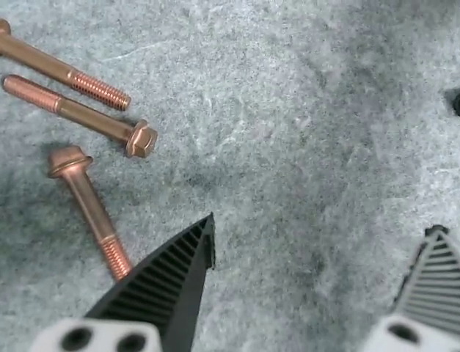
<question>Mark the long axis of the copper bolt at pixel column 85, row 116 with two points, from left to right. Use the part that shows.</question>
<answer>column 3, row 80 and column 154, row 146</answer>
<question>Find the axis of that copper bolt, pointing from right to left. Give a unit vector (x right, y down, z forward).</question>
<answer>[-0.92, -0.40, -0.02]</answer>
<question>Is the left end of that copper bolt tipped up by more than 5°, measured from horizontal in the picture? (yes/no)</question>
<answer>Yes</answer>
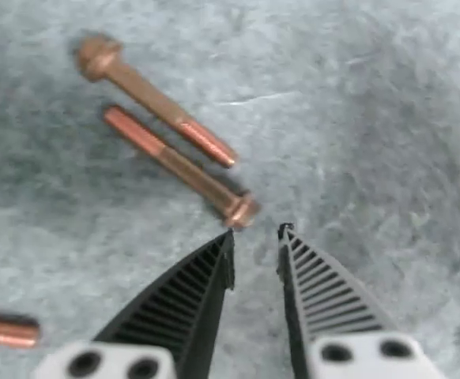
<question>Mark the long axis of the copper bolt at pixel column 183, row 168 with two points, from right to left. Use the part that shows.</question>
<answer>column 251, row 221 and column 106, row 109</answer>
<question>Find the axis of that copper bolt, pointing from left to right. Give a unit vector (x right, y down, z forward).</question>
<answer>[0.79, 0.62, 0.00]</answer>
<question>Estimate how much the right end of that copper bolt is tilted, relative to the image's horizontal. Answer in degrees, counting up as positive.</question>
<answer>-38</answer>
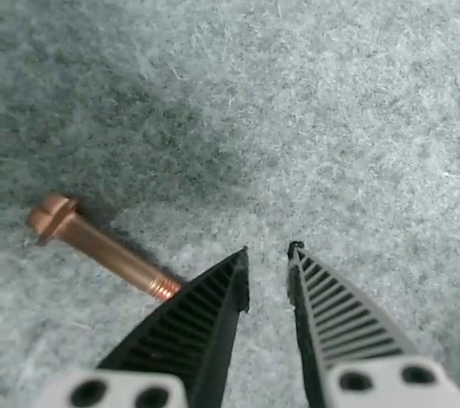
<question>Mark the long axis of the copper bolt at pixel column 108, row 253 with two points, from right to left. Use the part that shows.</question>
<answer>column 173, row 296 and column 37, row 204</answer>
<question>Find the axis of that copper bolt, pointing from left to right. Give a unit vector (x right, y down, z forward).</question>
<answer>[0.78, 0.61, 0.15]</answer>
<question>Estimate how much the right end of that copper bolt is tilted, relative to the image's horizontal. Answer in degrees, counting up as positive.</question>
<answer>-34</answer>
